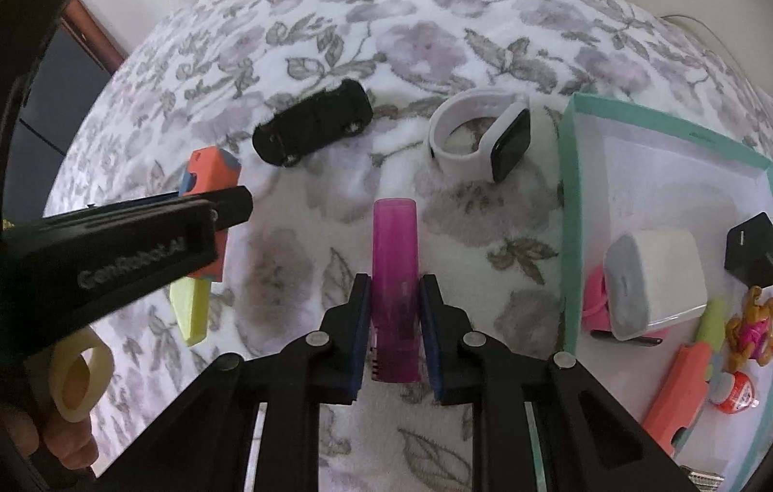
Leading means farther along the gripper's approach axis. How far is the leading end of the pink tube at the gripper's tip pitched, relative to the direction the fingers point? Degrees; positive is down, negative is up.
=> -55
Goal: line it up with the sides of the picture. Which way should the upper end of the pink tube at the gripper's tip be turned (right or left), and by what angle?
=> 0°
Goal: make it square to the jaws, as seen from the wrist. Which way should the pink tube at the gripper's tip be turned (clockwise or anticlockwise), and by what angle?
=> 0°
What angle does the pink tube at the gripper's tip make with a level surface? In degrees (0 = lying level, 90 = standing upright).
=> 2°
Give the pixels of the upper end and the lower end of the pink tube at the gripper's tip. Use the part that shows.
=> [395, 198] and [395, 383]
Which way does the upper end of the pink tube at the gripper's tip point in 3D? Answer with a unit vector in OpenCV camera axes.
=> x=0.01, y=-0.98, z=0.22
